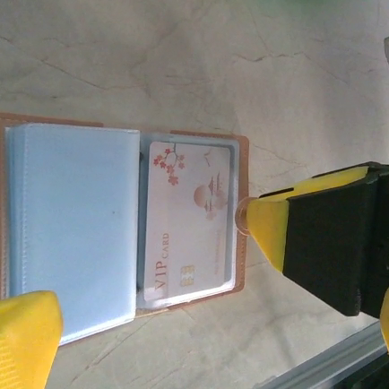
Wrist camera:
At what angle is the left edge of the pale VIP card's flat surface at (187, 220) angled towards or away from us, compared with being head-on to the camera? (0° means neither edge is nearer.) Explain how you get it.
Normal (right, down, forward): x=0.57, y=0.09, z=-0.82
Result: towards us by 34 deg
